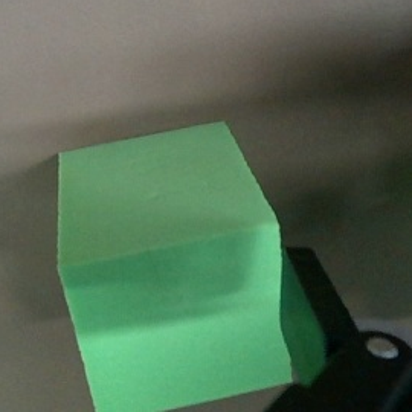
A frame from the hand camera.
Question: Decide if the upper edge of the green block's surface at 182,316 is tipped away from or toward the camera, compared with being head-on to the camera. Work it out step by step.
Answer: Normal (right, down, forward): [0.19, 0.56, -0.81]
Result: Toward.

